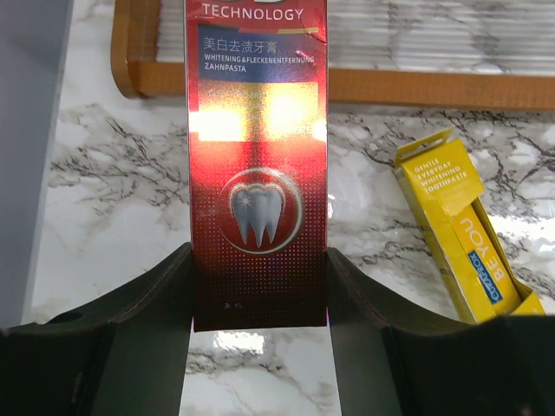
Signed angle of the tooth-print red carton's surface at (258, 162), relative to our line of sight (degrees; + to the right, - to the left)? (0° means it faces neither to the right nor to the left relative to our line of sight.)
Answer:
2
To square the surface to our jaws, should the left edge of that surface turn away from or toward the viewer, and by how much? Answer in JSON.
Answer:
{"turn": "away", "degrees": 5}
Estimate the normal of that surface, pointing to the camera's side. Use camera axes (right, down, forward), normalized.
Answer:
x=0.08, y=0.04, z=-1.00
